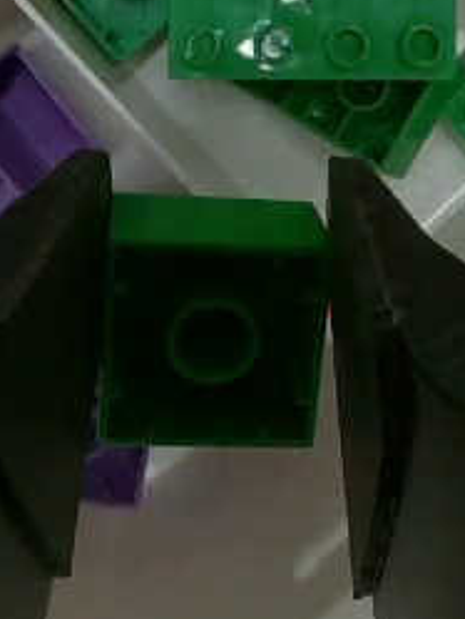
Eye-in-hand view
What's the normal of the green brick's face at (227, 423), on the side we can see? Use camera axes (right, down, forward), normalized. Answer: x=0.05, y=0.37, z=-0.93
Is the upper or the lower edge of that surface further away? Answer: the lower edge
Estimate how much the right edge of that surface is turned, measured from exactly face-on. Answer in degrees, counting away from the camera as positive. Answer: 3
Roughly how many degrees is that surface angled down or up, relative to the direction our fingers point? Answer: up by 43 deg
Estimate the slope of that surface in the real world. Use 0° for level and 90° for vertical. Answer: 4 deg
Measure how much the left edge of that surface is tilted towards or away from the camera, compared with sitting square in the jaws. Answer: towards the camera by 5 deg
